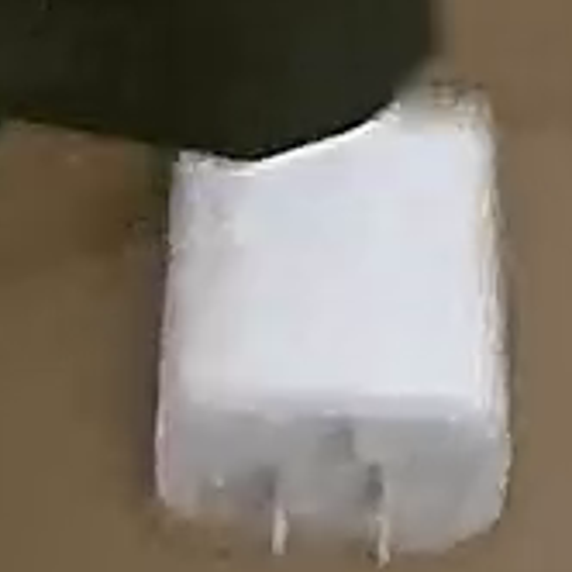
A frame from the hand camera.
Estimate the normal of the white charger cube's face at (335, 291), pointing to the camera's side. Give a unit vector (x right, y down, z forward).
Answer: [0.06, -0.66, -0.75]
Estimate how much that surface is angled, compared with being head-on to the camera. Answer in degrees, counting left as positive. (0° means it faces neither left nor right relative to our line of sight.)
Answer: -5
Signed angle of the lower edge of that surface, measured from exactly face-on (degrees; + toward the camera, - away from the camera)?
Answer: 41
